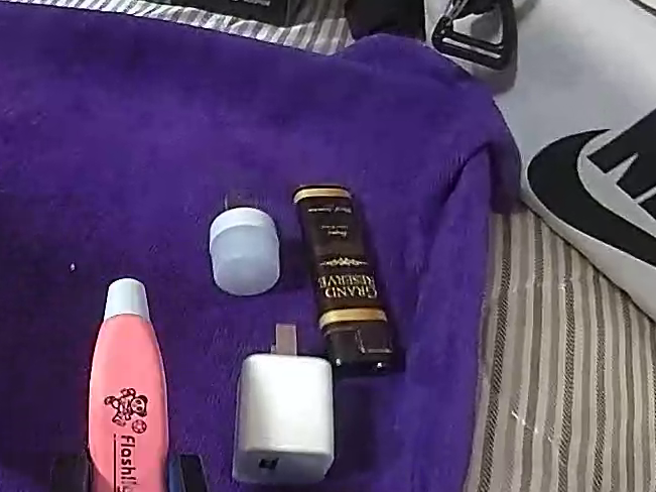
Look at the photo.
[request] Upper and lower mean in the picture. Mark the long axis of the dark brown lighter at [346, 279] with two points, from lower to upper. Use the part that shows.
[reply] [367, 379] and [321, 180]
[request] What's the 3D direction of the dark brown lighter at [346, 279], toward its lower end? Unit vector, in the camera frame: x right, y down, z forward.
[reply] (0.17, 0.76, -0.62)
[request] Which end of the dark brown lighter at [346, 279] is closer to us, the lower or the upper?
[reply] Lower
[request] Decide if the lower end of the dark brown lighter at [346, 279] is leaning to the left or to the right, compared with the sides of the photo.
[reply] Right
